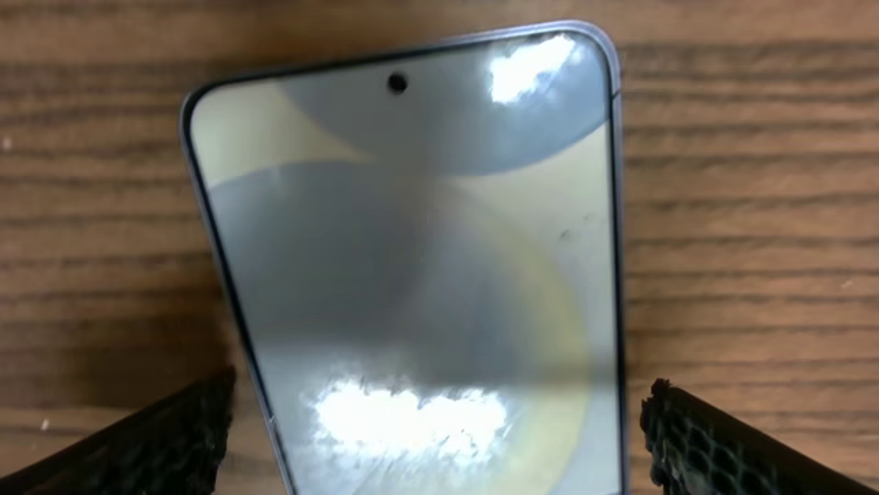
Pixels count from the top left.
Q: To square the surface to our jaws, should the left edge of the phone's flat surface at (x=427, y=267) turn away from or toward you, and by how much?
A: turn it away from me by 4°
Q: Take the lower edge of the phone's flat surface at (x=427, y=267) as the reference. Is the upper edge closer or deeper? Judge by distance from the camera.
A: closer
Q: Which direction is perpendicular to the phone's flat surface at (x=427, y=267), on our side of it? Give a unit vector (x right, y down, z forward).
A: [0.06, 0.29, -0.96]
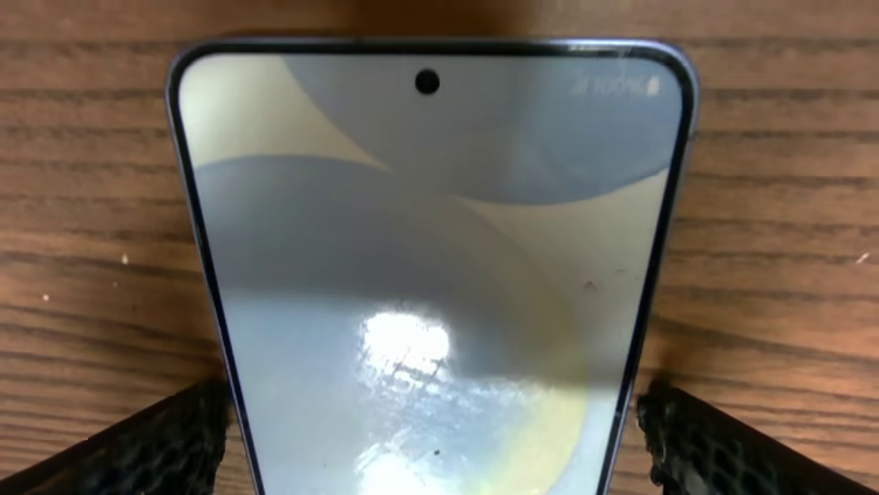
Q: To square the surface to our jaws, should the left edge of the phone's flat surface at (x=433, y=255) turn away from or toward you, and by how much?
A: 0°
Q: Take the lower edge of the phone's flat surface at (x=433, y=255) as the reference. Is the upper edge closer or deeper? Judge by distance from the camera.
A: closer
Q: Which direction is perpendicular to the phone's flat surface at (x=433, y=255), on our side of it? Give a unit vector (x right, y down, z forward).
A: [-0.01, 0.41, -0.91]
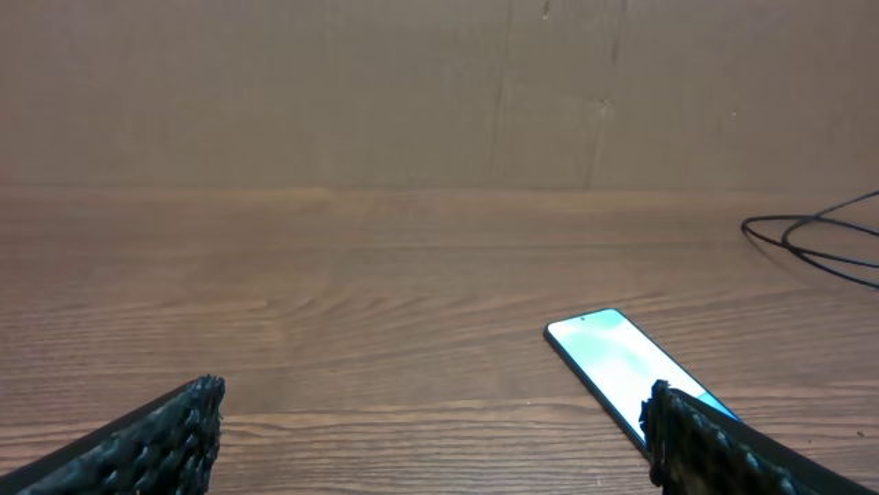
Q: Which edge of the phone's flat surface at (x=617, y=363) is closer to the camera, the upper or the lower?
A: lower
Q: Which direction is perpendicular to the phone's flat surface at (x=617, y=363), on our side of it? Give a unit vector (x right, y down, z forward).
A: [0.03, -0.85, -0.52]
